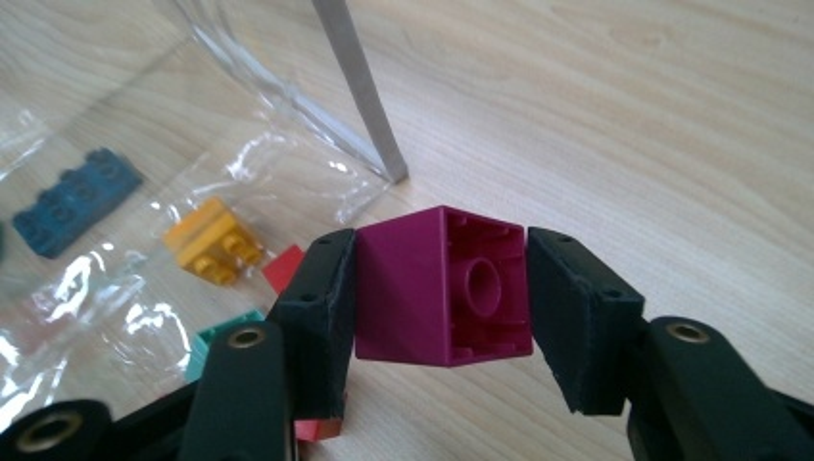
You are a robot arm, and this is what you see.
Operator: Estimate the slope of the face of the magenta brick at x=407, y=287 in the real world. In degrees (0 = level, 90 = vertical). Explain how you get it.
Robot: Normal (right, down, forward): x=-0.61, y=-0.10, z=-0.78
Up: x=-0.12, y=-0.39, z=-0.91
Result: 34 deg
